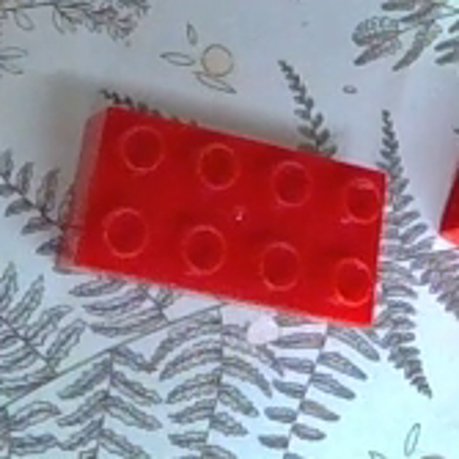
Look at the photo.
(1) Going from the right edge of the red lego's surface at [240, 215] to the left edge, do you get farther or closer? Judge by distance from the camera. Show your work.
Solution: Normal (right, down, forward): (0.32, -0.03, -0.95)
Result: Closer
